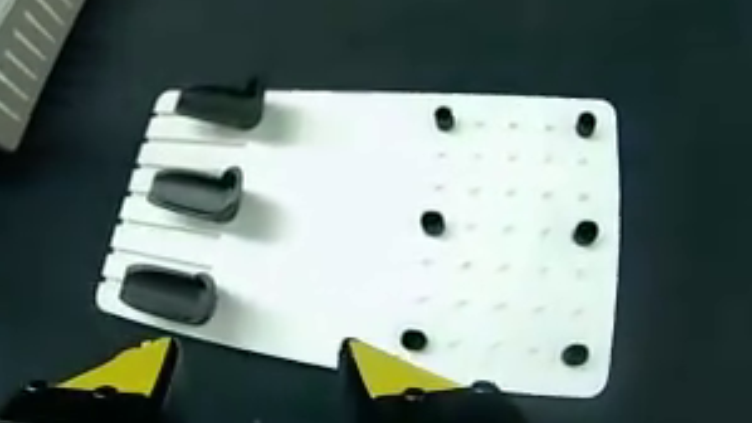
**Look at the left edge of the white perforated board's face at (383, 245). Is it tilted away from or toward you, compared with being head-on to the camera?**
away

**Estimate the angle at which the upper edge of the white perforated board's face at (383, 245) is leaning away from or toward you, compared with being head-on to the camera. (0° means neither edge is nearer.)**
away by 15 degrees

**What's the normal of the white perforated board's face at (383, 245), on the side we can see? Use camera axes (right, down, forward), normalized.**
(-0.19, -0.32, -0.93)

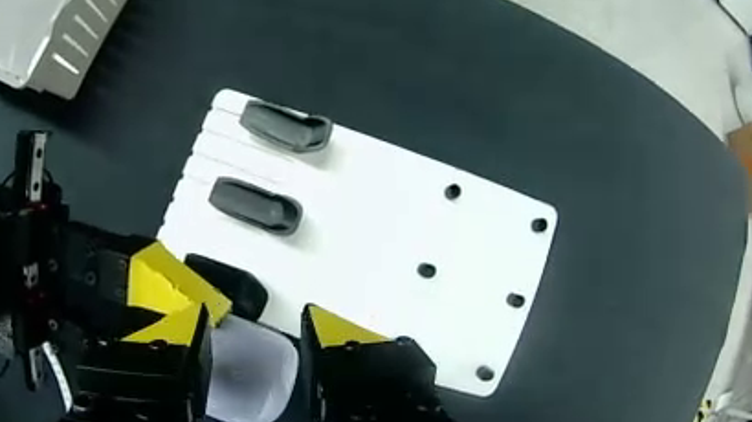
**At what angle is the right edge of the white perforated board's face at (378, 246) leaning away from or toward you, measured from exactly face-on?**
away by 7 degrees

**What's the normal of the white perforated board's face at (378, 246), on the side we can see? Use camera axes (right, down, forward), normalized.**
(0.11, -0.08, -0.99)

